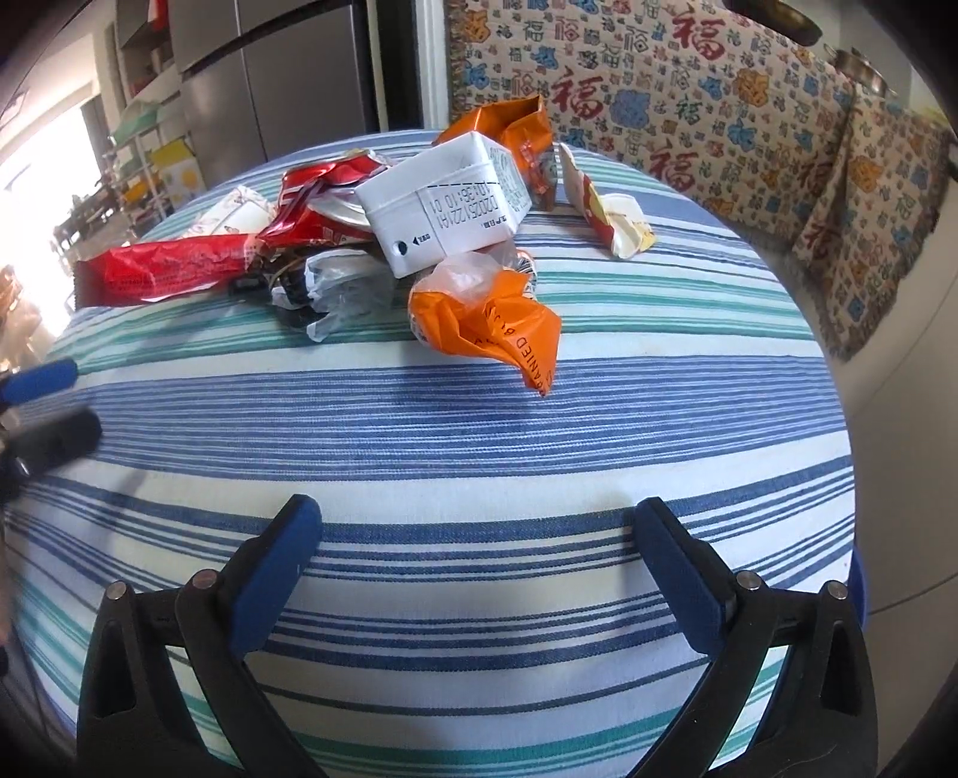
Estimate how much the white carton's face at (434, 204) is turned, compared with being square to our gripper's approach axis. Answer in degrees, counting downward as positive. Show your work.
Normal (right, down, forward): x=-0.13, y=0.42, z=-0.90
Fingers: x=-0.01, y=-0.24, z=0.97
Result: 12
